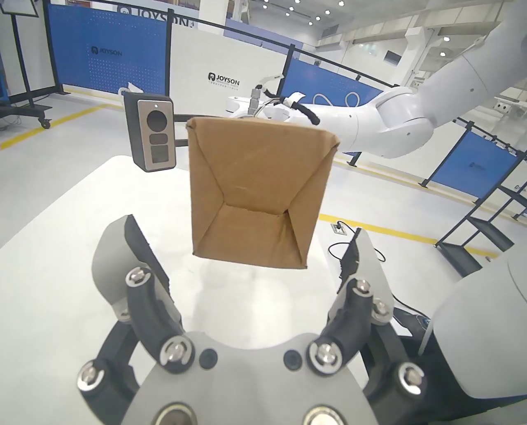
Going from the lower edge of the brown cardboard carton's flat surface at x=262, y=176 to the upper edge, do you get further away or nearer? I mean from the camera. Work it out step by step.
Normal (right, down, forward): (-0.03, 0.49, -0.87)
Result: Nearer
